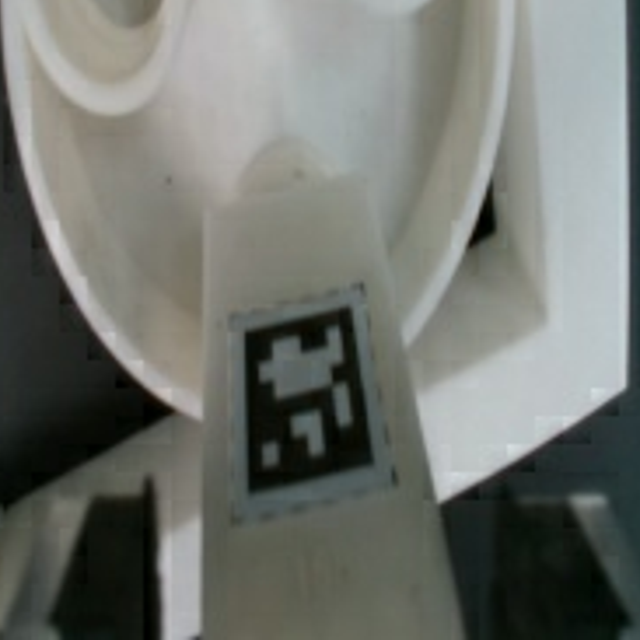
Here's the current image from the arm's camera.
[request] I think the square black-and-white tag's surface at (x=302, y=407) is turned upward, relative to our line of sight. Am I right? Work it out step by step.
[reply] Normal (right, down, forward): x=-0.07, y=-0.70, z=-0.71
Result: Yes
